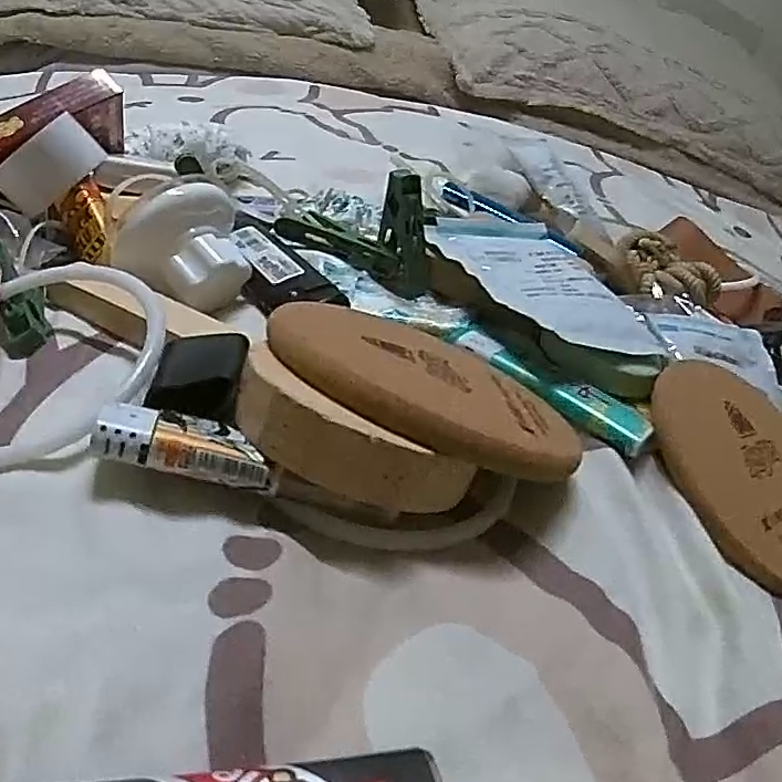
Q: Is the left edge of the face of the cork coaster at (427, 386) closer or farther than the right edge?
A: closer
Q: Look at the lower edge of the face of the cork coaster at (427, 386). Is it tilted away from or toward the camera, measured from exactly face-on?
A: toward
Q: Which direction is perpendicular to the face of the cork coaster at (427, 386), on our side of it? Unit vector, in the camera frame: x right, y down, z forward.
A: x=0.37, y=-0.88, z=-0.29
